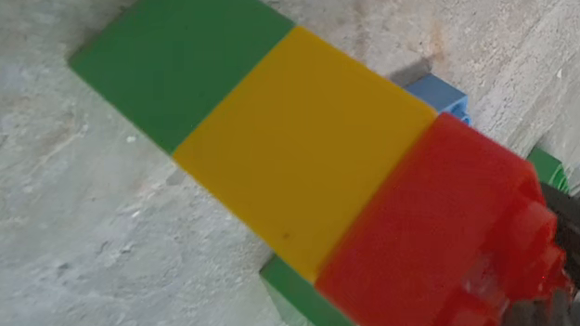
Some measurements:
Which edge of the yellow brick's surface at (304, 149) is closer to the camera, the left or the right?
Right
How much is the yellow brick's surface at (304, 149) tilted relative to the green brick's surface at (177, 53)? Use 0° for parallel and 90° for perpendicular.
4°
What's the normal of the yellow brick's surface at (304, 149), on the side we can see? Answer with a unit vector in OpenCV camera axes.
x=-0.47, y=-0.30, z=-0.83
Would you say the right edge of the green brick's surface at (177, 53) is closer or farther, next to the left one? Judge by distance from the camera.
Closer
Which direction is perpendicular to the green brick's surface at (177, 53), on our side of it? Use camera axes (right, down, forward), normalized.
x=-0.45, y=-0.36, z=-0.82
